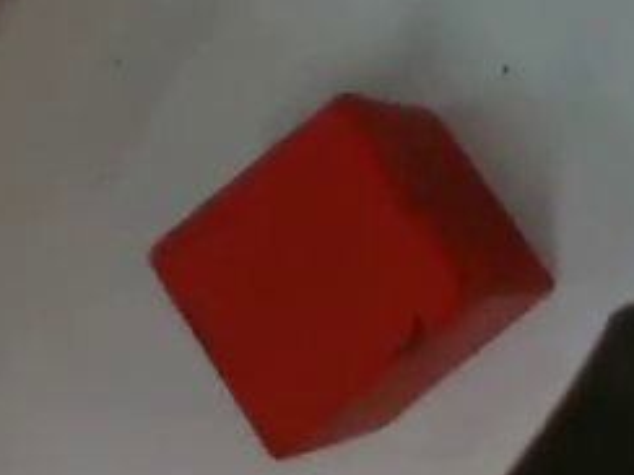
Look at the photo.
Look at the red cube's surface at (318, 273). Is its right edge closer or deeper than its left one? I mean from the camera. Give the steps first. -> Normal (right, down, forward): [-0.43, 0.00, -0.90]
Result: closer
